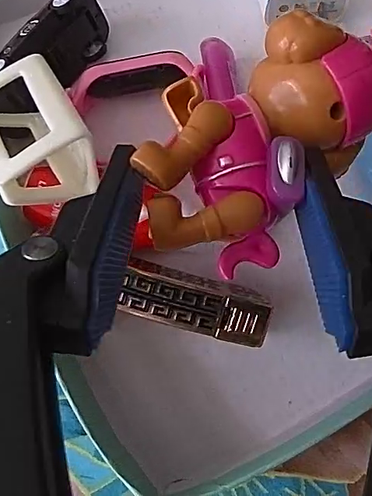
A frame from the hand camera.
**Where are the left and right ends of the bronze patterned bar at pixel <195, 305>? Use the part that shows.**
<122, 279> and <269, 326>

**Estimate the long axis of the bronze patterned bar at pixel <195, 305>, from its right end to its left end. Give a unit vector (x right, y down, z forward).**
(-0.94, -0.32, 0.05)

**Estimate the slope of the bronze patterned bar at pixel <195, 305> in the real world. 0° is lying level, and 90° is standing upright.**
4 degrees

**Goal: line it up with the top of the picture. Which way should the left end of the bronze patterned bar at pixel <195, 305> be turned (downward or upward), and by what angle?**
turn it downward by 18 degrees

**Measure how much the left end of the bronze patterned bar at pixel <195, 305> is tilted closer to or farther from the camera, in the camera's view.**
0 degrees

